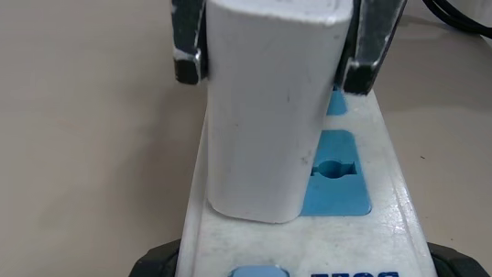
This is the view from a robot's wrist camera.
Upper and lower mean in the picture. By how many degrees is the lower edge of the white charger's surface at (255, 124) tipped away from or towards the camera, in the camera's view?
29° away from the camera
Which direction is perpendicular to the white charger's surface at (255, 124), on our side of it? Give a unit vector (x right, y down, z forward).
[-0.15, 0.51, -0.85]
